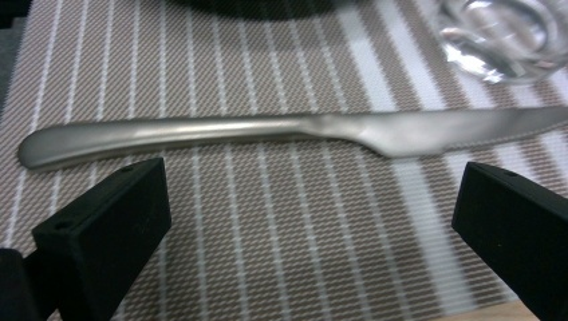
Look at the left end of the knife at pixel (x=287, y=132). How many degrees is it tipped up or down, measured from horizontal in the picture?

1° down

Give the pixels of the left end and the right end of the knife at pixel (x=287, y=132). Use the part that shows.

(x=15, y=139) and (x=567, y=126)

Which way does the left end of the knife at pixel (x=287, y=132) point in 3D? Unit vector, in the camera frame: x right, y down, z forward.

[-1.00, 0.03, -0.07]

